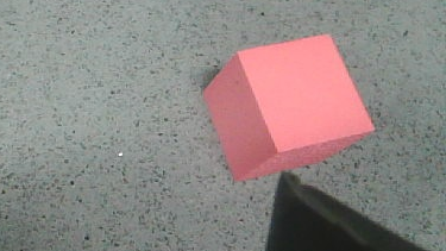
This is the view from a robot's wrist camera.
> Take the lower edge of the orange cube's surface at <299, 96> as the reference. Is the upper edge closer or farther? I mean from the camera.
farther
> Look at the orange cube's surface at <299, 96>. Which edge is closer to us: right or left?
the left edge
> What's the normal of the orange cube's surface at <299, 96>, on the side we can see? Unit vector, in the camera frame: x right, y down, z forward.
[0.36, -0.34, -0.87]
